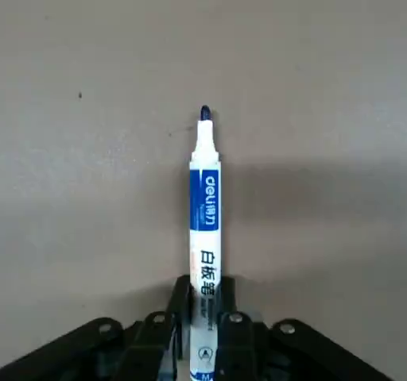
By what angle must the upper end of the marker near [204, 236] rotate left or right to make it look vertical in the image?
turn it left by 1°
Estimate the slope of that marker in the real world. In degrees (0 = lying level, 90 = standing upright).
1°
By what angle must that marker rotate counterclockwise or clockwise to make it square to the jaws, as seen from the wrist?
turn it counterclockwise by 1°
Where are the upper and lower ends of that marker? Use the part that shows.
[206, 105] and [203, 380]
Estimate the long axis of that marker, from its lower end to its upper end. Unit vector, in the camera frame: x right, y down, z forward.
x=0.01, y=-1.00, z=-0.02
